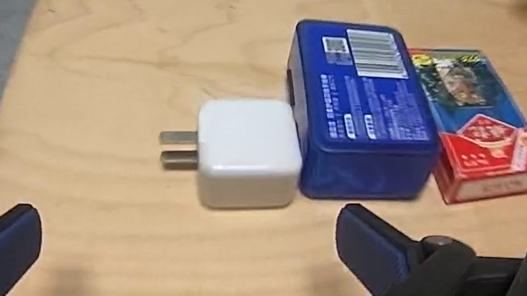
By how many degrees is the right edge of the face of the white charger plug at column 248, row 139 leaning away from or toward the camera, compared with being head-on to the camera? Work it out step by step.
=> Normal (right, down, forward): [0.11, -0.58, -0.81]
Result: away by 6 deg
